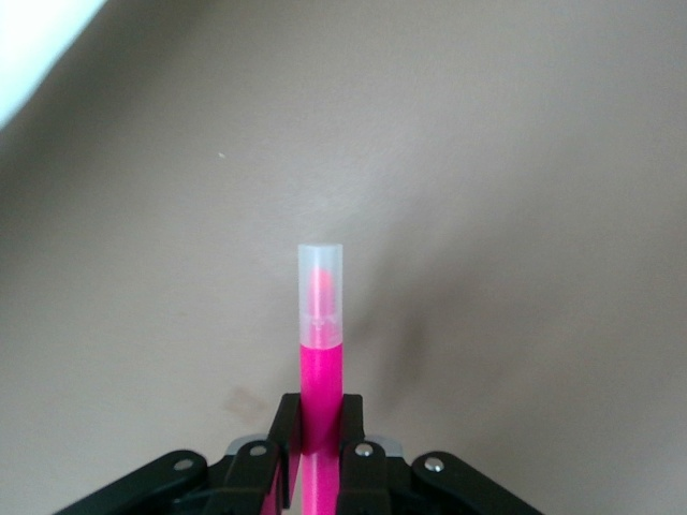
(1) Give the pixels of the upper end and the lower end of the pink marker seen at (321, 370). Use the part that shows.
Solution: (322, 244) and (320, 514)
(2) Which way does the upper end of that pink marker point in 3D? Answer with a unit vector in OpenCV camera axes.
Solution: x=0.00, y=-0.99, z=0.11
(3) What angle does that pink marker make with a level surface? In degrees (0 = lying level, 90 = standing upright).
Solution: 9 degrees
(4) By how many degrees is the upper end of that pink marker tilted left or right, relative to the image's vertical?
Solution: 0 degrees
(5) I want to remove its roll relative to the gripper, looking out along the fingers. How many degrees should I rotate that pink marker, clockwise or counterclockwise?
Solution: turn it counterclockwise by 1 degree
